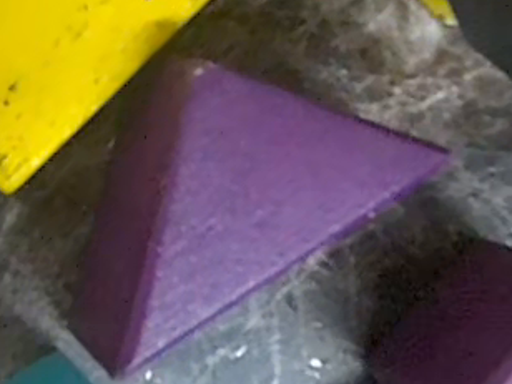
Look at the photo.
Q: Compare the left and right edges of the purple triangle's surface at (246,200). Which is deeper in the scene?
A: right
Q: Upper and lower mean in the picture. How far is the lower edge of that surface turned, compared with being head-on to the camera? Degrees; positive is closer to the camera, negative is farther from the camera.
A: -9
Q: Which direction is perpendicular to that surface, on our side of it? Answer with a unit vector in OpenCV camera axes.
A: (0.38, 0.13, -0.92)
